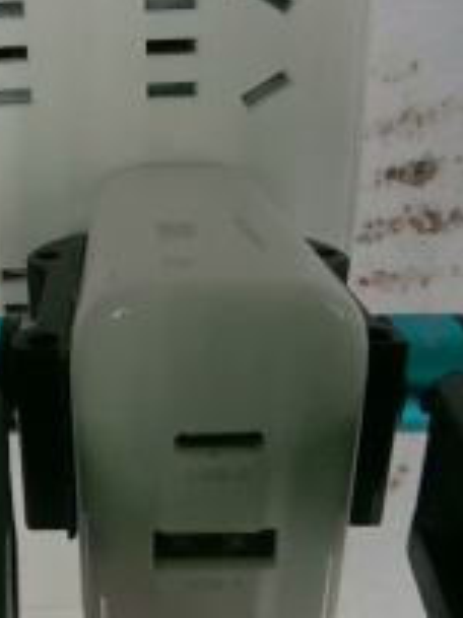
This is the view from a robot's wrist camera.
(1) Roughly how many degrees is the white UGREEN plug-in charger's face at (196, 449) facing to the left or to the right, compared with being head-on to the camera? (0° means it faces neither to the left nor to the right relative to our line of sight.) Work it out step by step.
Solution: Normal (right, down, forward): [0.19, 0.41, -0.89]
Result: Right by 10°
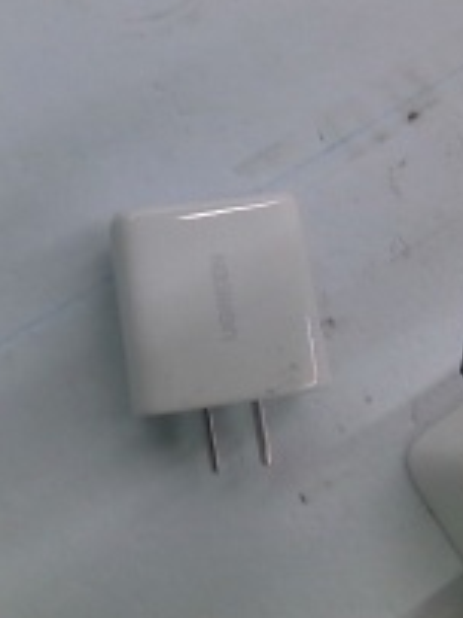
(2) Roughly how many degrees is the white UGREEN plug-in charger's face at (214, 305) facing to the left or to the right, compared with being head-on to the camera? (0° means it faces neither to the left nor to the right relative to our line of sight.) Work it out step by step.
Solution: Normal (right, down, forward): [0.14, -0.14, -0.98]
Result: Right by 7°
